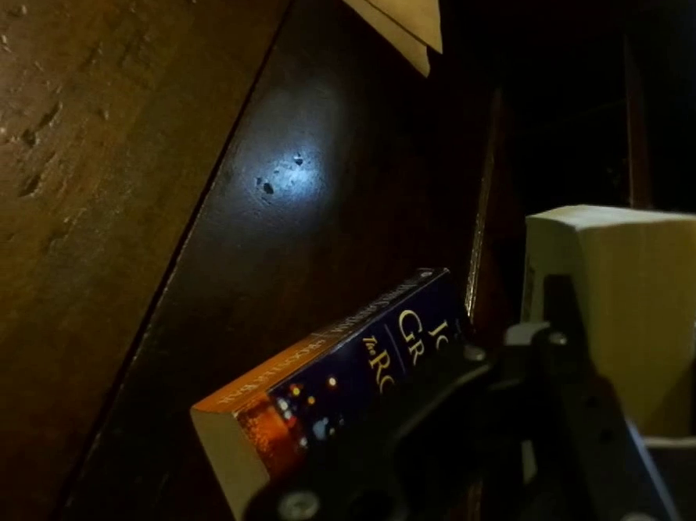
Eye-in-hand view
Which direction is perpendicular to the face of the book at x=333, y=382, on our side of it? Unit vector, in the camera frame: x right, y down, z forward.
[0.68, -0.29, -0.67]

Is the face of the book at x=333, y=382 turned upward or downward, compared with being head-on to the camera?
up

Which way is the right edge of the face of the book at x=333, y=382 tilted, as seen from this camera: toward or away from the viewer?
away

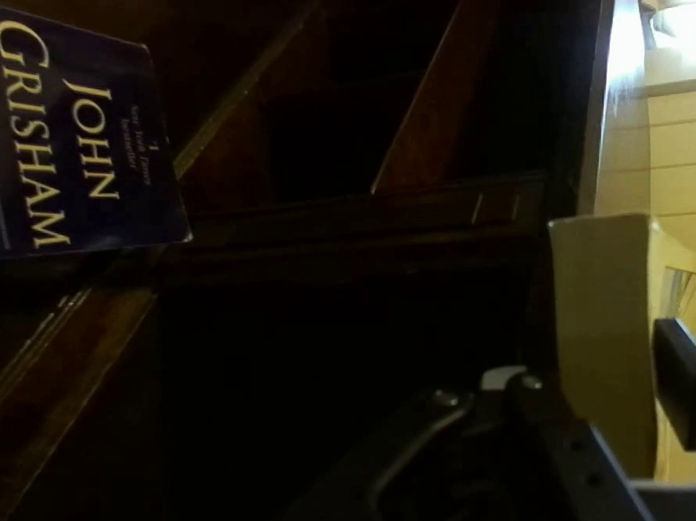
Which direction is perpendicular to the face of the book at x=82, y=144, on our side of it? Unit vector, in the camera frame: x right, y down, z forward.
[0.83, -0.08, -0.55]

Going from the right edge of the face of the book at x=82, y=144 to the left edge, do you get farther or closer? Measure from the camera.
closer

